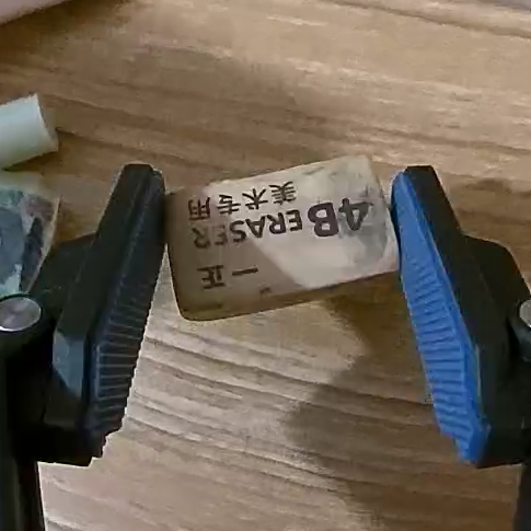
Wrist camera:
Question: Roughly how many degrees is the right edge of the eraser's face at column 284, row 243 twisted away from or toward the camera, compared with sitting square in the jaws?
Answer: toward the camera by 1 degree

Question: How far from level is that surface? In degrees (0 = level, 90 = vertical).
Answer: 9 degrees

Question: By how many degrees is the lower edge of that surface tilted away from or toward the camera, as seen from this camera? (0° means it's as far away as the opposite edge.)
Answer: toward the camera by 14 degrees

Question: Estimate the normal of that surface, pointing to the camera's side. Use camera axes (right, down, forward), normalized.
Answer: [-0.02, -0.20, -0.98]

